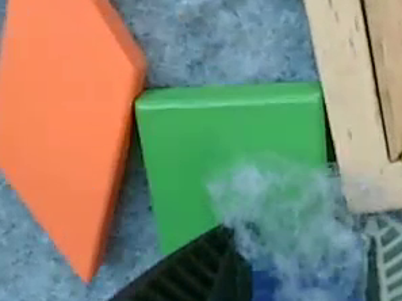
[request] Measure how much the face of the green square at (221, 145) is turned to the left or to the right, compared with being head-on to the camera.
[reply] 13° left
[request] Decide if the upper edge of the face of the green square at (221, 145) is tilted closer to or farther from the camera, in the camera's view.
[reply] Closer
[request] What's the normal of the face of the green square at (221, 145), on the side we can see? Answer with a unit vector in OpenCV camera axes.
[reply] x=-0.23, y=0.37, z=-0.90
